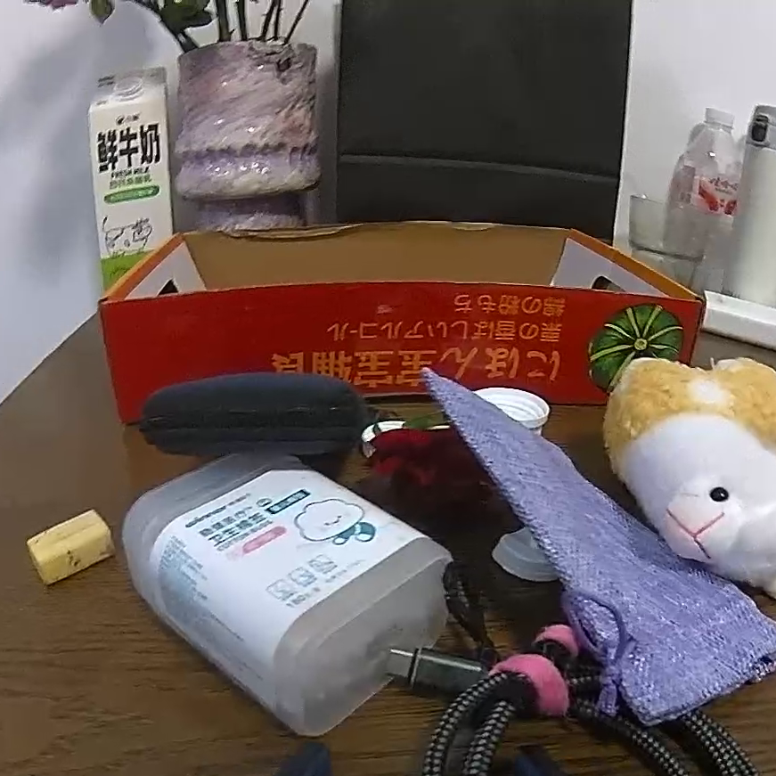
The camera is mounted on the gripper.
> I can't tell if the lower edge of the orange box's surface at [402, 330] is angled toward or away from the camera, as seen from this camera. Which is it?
Away from the camera
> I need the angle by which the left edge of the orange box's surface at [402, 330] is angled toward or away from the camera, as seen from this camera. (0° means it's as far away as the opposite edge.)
Toward the camera by 6 deg
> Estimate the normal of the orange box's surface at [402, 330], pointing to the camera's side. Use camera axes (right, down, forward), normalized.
(0.08, 0.44, -0.89)
